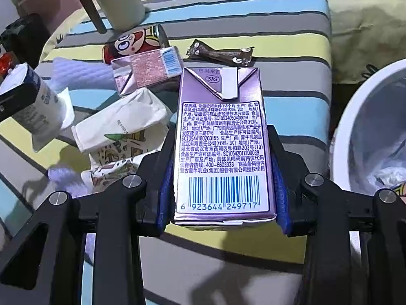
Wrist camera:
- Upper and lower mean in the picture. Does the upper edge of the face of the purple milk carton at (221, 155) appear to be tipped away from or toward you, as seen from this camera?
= Away from me
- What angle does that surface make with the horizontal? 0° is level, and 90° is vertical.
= 18 deg
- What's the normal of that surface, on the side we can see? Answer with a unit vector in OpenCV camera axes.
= (-0.05, -0.38, -0.92)
